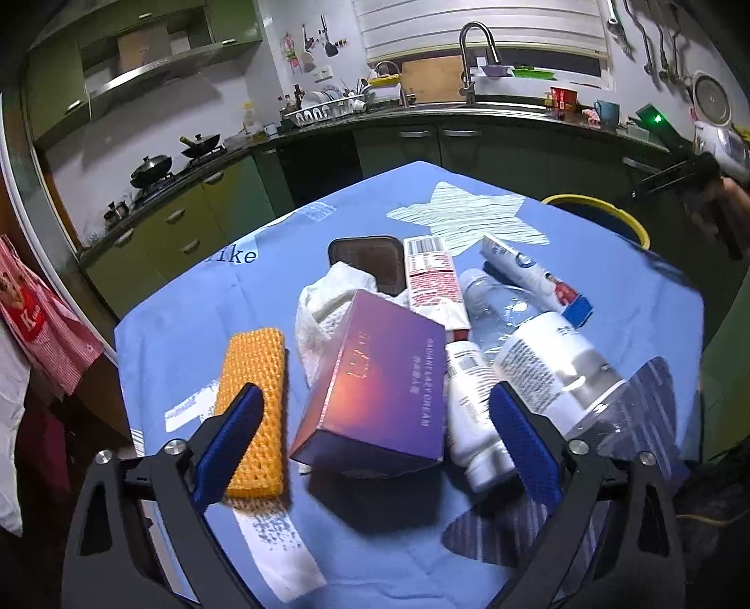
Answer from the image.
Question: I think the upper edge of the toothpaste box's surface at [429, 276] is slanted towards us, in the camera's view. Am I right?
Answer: nope

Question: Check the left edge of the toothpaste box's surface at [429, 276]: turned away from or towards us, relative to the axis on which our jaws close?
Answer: away

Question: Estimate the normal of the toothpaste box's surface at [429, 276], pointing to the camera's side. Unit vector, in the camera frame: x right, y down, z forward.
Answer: x=-0.19, y=-0.71, z=-0.67

